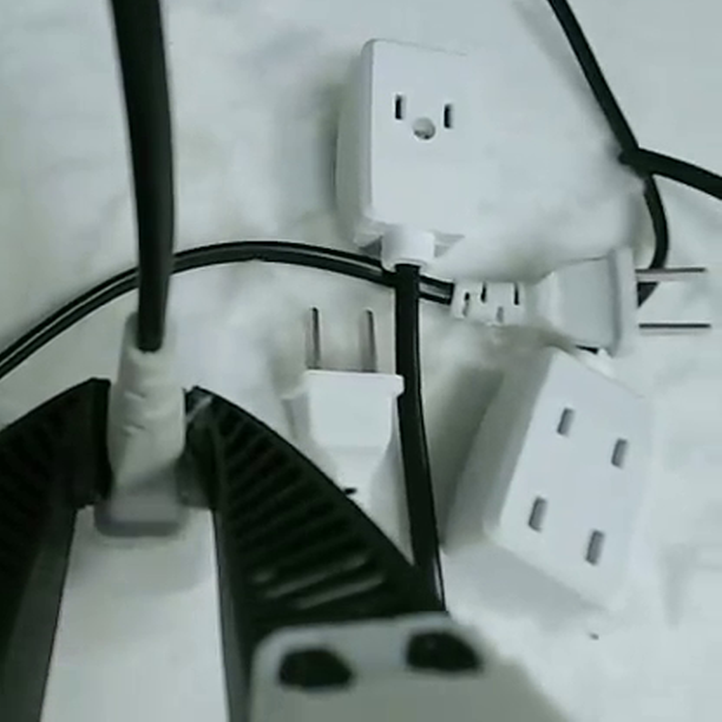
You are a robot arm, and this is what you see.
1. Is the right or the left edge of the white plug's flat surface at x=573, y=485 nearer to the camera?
left
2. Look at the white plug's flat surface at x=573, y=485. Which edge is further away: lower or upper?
upper
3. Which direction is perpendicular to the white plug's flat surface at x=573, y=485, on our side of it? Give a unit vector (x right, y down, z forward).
(0.38, -0.39, -0.84)
